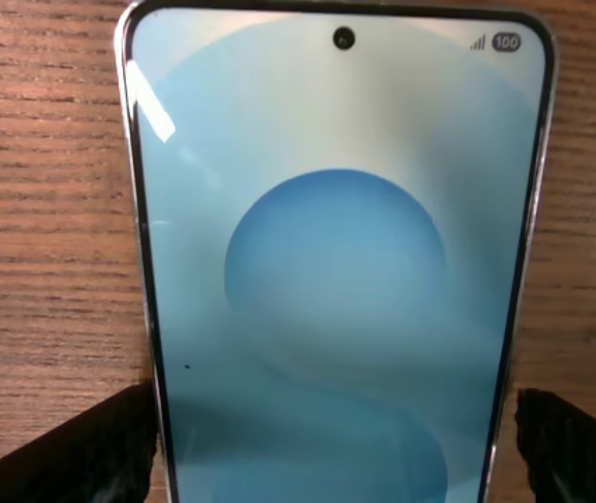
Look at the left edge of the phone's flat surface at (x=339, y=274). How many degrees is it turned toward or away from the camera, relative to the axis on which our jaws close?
6 degrees toward the camera

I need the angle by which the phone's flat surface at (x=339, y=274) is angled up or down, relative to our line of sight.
18 degrees down

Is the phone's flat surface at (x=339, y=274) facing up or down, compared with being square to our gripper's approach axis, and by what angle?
11 degrees up

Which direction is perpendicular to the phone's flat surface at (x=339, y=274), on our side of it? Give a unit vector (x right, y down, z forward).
[0.00, 0.26, -0.97]

